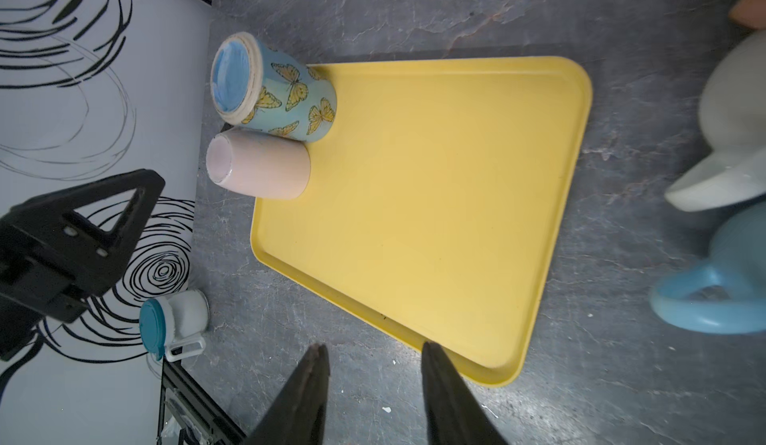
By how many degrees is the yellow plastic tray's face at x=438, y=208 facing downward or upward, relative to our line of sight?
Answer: downward by 1°
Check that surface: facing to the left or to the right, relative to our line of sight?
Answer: to the left
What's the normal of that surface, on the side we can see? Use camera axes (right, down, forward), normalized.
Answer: (-0.50, 0.06, -0.86)
